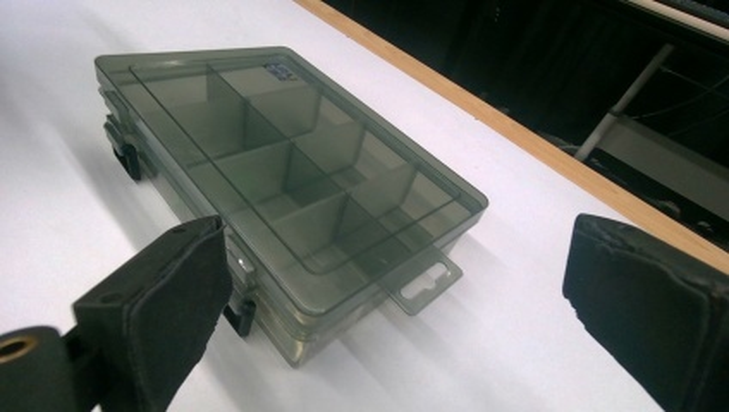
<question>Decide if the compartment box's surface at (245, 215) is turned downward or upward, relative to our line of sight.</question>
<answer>up</answer>
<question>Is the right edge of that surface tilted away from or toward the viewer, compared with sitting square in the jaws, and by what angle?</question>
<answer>away by 17°</answer>
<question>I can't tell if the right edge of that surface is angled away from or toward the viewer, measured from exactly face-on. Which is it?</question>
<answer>away</answer>
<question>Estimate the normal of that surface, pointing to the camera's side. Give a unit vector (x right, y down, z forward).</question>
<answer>x=0.31, y=-0.77, z=-0.56</answer>
